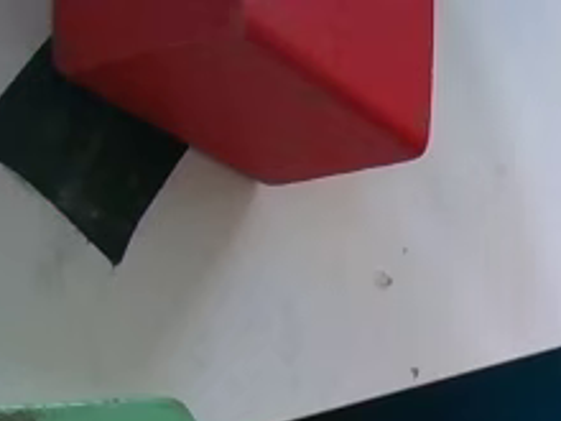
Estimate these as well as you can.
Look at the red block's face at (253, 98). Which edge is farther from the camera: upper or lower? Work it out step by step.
Normal (right, down, forward): x=-0.13, y=0.92, z=-0.36
Result: Lower.

